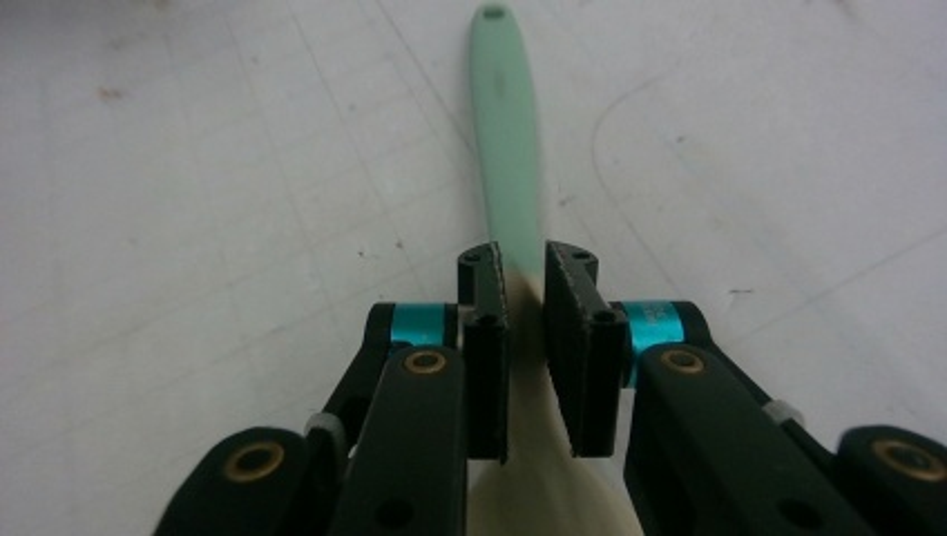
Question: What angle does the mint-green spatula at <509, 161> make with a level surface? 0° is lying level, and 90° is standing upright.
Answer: 1 degree.

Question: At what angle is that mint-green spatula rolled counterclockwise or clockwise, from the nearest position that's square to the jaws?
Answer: 5 degrees CCW.

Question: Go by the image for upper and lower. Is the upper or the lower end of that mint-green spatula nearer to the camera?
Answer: Lower.

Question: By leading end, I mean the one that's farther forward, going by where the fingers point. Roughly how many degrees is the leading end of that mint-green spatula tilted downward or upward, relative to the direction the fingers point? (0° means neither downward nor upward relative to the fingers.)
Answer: 46 degrees up.

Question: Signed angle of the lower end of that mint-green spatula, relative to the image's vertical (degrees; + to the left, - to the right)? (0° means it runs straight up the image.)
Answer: -7

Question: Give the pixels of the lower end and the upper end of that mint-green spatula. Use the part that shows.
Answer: <526, 302> and <489, 3>

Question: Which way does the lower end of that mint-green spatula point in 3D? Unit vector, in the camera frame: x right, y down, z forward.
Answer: [0.06, 0.90, -0.44]

